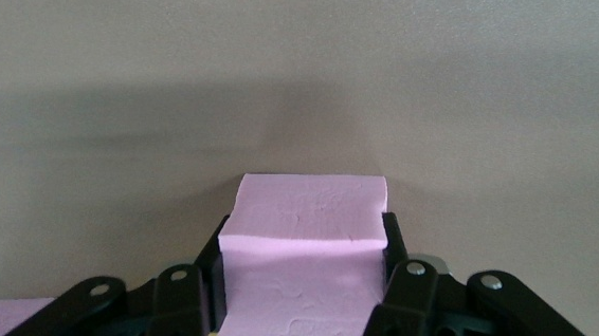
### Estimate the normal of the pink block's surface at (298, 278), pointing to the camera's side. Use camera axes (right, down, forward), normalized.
(-0.10, 0.25, -0.96)

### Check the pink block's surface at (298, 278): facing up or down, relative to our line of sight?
Down.

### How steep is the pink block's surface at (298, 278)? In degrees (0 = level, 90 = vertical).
5 degrees.

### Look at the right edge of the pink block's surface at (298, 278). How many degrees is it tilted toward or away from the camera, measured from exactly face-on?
Toward the camera by 6 degrees.

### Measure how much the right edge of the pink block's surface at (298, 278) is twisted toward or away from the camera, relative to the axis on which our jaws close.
Toward the camera by 1 degree.

